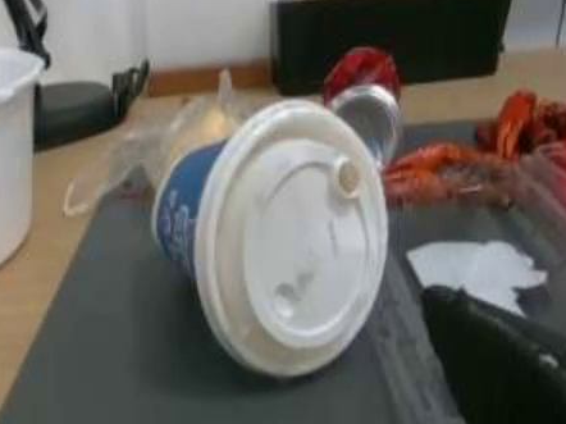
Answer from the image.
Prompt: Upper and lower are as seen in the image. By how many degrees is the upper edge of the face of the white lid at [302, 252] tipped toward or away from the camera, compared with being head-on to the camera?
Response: 6° toward the camera.

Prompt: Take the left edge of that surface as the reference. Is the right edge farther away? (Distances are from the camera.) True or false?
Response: True.

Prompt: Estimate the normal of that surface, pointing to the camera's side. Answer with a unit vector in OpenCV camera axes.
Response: [0.48, 0.04, -0.88]

